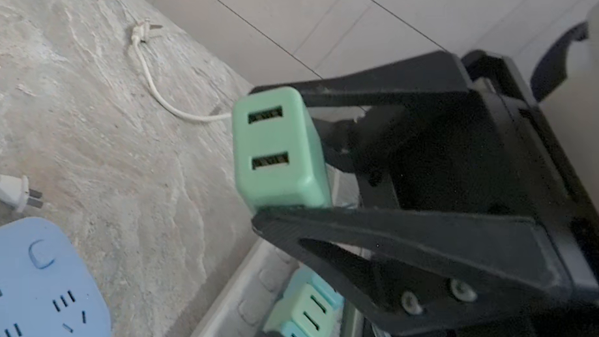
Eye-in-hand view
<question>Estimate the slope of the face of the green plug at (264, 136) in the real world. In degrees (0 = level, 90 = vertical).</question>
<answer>52 degrees</answer>
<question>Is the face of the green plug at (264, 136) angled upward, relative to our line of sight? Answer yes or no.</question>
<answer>Yes</answer>
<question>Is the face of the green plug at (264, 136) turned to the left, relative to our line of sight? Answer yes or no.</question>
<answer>Yes</answer>
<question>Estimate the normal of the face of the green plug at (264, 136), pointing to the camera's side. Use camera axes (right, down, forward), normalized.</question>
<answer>[-0.15, -0.47, -0.87]</answer>
